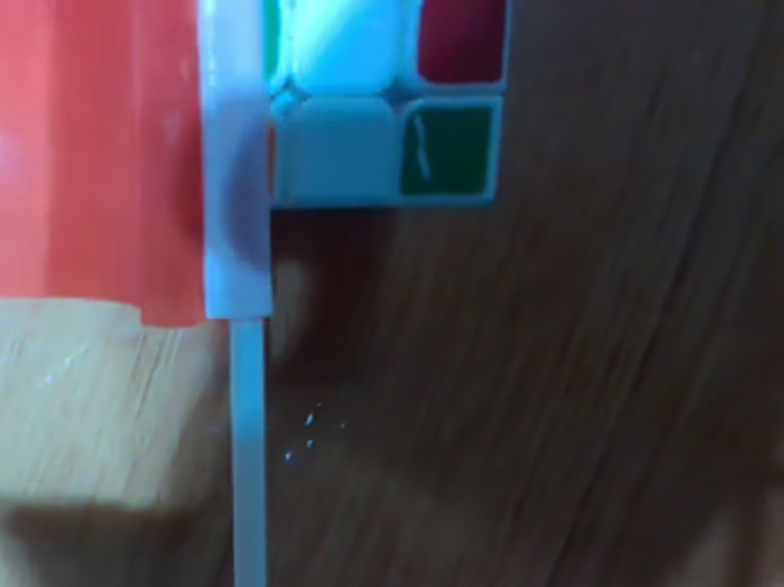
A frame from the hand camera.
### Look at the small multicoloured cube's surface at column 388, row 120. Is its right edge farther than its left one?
Yes.

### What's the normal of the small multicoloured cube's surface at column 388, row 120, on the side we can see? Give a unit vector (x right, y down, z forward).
[0.29, 0.16, -0.94]

